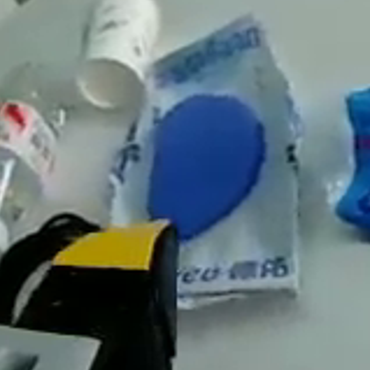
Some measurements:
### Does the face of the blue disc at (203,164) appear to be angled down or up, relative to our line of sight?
Up.

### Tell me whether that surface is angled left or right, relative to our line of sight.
Left.

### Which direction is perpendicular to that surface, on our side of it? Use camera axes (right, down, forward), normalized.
(-0.48, -0.57, -0.67)

